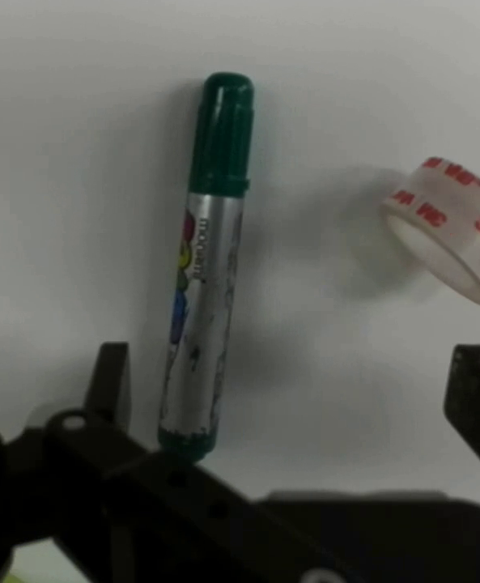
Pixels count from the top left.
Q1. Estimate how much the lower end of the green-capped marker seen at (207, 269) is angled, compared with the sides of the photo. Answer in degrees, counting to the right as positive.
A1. -8

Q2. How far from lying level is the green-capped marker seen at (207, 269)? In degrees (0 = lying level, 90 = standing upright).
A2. 3°

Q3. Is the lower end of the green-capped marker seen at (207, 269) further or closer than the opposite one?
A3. further

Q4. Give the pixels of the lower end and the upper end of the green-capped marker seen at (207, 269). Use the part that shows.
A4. (180, 459) and (234, 73)

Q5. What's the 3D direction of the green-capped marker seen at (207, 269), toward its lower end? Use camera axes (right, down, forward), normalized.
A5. x=-0.15, y=0.97, z=0.19

